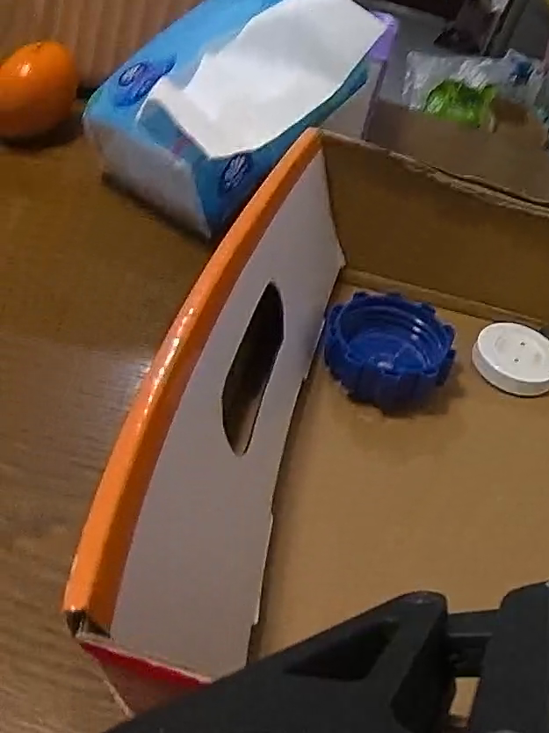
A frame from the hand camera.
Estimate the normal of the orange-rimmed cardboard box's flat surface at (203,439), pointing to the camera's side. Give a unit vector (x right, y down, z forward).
x=0.93, y=-0.06, z=-0.36
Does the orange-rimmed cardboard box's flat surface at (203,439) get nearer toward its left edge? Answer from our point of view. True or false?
true
